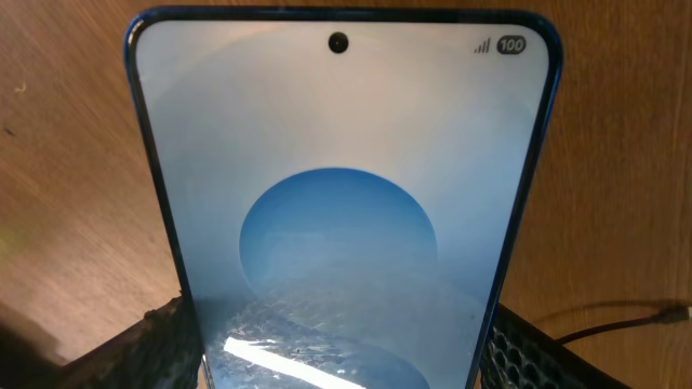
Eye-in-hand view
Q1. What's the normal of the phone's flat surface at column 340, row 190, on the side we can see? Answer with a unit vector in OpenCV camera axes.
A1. (-0.04, 0.43, -0.90)

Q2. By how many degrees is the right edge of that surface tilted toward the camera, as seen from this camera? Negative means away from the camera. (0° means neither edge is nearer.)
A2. 3

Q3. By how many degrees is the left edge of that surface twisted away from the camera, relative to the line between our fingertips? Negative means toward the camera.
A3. 2

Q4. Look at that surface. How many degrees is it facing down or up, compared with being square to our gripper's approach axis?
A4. 0 deg

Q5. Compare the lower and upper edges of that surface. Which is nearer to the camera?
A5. upper

